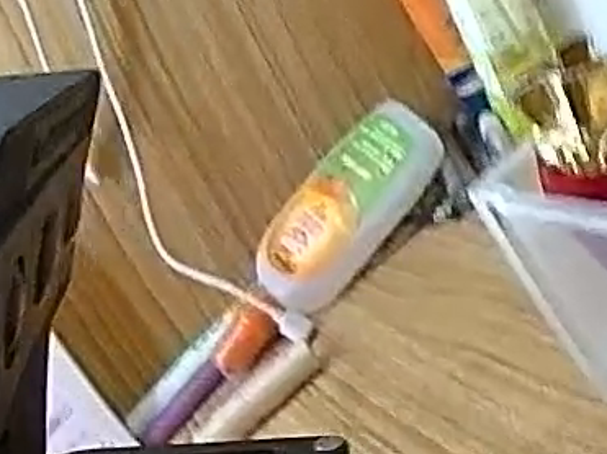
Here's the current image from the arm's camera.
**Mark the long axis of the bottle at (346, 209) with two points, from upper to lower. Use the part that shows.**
(422, 120) and (274, 302)

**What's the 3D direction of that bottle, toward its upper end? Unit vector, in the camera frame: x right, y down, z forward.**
[0.67, -0.74, 0.03]

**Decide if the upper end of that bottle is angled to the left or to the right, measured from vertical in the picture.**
Right.

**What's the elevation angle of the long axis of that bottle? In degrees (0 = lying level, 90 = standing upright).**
10°.

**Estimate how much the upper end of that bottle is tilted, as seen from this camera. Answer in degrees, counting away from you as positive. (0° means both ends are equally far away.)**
4

